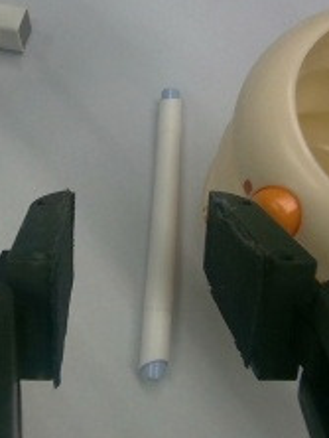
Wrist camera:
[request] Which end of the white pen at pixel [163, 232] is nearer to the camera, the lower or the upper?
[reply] lower
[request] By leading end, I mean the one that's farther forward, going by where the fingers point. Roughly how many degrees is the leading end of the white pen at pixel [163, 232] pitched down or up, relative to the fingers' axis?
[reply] up by 52 degrees
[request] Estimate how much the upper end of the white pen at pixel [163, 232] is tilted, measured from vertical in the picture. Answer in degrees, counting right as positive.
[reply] 4
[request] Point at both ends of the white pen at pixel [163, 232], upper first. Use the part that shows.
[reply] [173, 89] and [152, 380]
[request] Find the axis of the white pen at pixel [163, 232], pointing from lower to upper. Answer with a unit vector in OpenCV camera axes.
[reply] (0.07, -0.94, 0.33)
